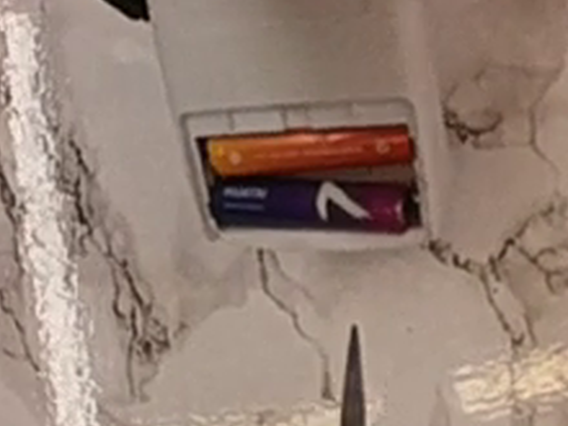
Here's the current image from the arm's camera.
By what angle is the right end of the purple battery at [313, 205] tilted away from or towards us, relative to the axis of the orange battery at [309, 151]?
Towards by 3°

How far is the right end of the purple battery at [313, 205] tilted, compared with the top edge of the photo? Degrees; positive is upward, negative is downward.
-3

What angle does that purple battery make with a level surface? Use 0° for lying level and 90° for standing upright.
16°

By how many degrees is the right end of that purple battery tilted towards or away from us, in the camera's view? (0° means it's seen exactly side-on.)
Towards by 24°

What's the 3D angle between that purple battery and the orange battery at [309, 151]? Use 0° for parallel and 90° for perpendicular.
6°

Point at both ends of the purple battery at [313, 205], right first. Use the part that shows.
[417, 210] and [210, 200]

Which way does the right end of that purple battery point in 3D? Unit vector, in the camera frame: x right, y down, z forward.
[0.90, 0.05, -0.43]

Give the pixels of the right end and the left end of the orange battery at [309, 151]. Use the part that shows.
[412, 143] and [207, 160]

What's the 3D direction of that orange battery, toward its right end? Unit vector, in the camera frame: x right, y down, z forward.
[0.92, -0.05, -0.38]

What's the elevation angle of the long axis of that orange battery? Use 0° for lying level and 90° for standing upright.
14°

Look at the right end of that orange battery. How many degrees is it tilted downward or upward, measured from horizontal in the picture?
Up by 5°

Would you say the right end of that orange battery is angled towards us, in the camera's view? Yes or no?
Yes

